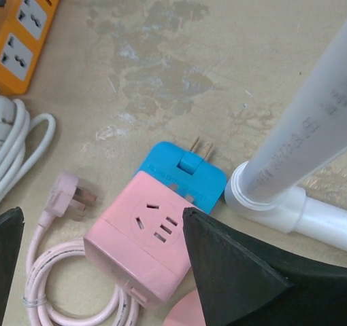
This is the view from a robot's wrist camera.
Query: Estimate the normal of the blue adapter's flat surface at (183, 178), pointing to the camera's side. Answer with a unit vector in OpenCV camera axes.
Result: x=-0.03, y=-0.30, z=-0.95
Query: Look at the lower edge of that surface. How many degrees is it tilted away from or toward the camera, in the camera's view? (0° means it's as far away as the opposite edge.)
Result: toward the camera by 15 deg
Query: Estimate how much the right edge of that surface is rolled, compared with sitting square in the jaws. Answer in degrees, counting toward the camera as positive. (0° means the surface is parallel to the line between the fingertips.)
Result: 14
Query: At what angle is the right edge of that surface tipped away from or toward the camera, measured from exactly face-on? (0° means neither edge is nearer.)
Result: 0 deg
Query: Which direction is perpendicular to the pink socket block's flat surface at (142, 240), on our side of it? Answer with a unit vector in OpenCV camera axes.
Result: x=0.21, y=-0.50, z=-0.84
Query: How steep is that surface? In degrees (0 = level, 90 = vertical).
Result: 19 deg
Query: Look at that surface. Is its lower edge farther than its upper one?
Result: no
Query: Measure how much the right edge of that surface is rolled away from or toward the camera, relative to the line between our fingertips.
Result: away from the camera by 1 deg
